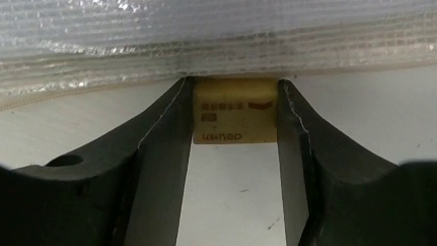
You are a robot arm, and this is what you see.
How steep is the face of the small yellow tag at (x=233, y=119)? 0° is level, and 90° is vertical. 5 degrees
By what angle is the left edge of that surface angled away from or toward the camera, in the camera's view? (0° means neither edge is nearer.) 0 degrees
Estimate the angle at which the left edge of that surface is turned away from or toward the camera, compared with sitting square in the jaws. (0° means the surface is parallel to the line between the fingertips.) 2 degrees toward
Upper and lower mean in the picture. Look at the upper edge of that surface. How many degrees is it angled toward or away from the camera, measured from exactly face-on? 32 degrees toward
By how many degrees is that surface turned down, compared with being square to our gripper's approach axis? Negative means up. -29
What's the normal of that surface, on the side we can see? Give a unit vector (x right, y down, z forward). (-0.04, 0.54, -0.84)
